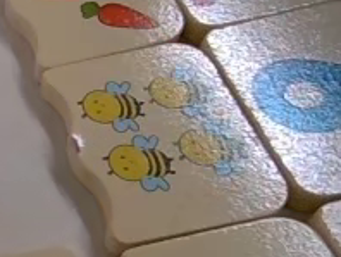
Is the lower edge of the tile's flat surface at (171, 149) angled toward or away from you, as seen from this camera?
Toward.
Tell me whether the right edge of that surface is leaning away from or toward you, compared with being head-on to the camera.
Away.
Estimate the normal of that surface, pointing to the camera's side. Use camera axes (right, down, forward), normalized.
(0.23, -0.58, -0.79)
